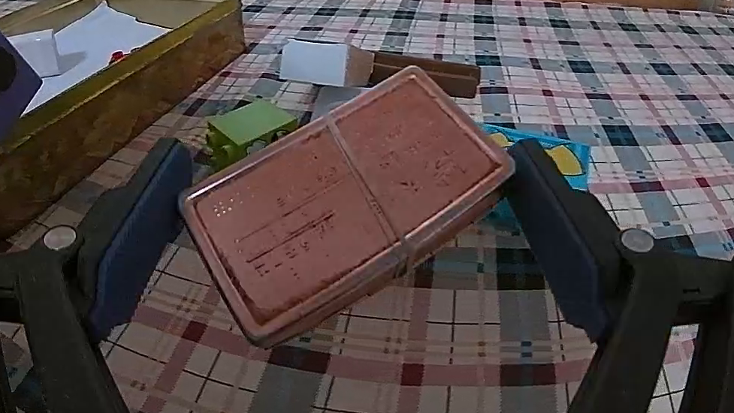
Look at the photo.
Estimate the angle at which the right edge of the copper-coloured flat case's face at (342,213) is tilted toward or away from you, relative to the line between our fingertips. 2 degrees toward me.
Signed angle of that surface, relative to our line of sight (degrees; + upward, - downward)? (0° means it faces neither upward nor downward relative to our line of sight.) 22
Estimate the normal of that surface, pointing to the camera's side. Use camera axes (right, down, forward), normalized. [0.00, -0.39, -0.92]
